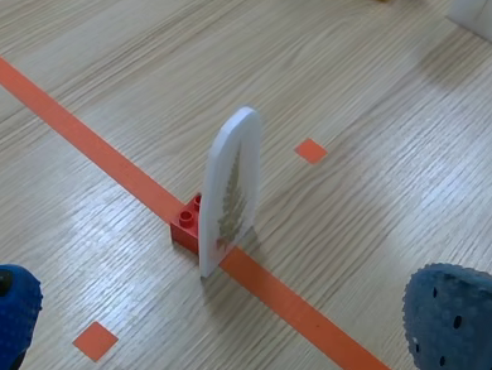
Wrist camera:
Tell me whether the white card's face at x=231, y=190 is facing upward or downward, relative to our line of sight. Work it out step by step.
Normal (right, down, forward): [0.85, 0.41, -0.34]
Result: Down
